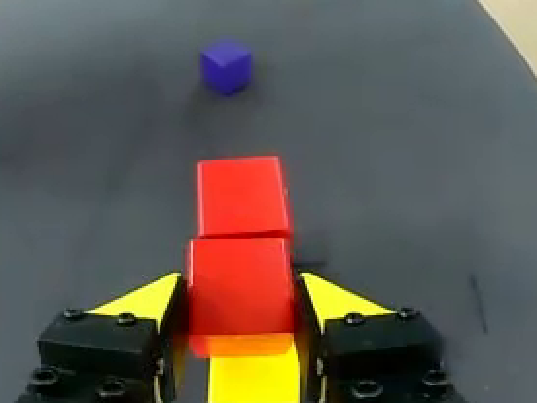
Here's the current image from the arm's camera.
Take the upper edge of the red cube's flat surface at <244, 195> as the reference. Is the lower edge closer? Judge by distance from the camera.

Yes.

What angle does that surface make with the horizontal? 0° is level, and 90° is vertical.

2 degrees.

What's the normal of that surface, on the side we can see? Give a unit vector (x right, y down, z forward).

[0.03, -0.54, -0.84]

